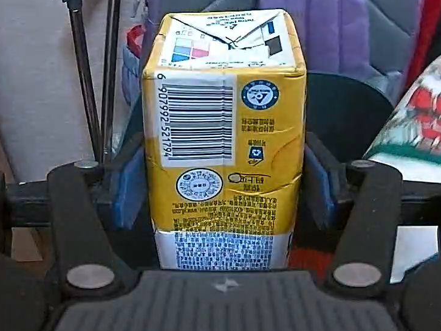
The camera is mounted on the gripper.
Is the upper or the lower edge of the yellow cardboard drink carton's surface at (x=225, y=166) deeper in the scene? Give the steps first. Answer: Normal (right, down, forward): x=-0.02, y=0.54, z=-0.84
Result: the lower edge
